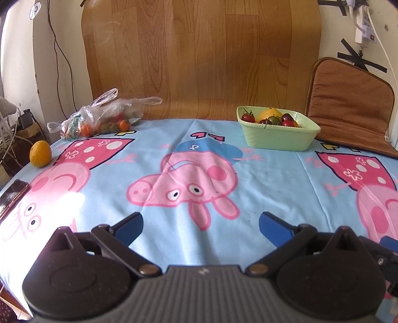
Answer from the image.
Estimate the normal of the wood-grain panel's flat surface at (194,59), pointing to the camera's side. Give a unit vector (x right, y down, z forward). (-0.21, 0.57, -0.79)
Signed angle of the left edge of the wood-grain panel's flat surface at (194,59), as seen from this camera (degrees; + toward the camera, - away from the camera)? -14
